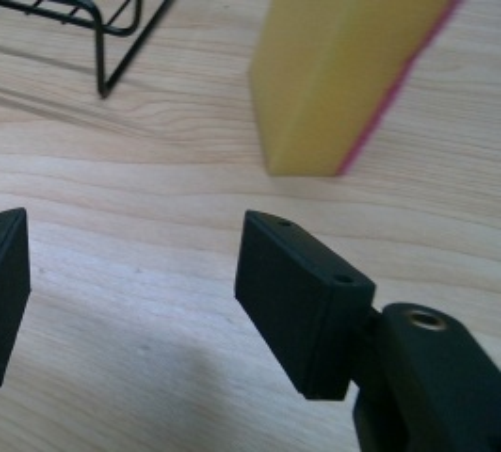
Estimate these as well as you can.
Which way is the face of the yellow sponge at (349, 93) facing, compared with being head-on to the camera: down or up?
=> Down.
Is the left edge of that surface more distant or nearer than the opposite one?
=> Nearer.
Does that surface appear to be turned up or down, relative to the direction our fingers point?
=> Down.
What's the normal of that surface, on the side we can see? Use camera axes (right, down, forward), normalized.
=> [0.07, 0.84, -0.54]
